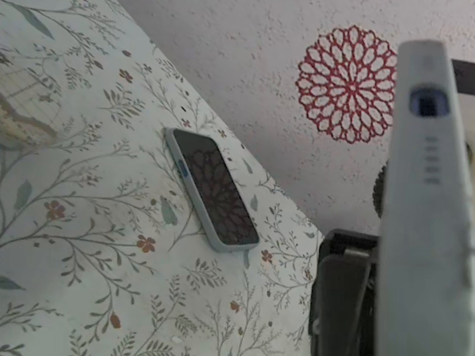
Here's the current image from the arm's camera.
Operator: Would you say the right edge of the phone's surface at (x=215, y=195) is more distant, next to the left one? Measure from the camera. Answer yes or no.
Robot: Yes
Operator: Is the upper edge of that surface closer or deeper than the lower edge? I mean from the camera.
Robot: Deeper
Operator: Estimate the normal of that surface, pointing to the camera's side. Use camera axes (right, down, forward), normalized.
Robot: (0.66, -0.56, -0.50)
